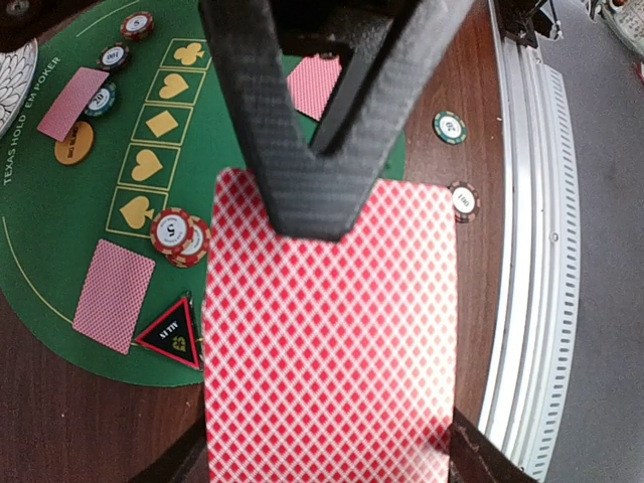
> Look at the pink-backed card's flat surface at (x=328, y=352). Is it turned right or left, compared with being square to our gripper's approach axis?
Right.
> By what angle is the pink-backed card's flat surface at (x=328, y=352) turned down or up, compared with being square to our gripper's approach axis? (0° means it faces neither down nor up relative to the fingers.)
Up by 33°.
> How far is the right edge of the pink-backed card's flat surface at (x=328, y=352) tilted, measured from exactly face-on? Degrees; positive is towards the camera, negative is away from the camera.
-9
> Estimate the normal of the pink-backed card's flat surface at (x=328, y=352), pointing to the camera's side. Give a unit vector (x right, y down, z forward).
(0.14, -0.18, -0.97)
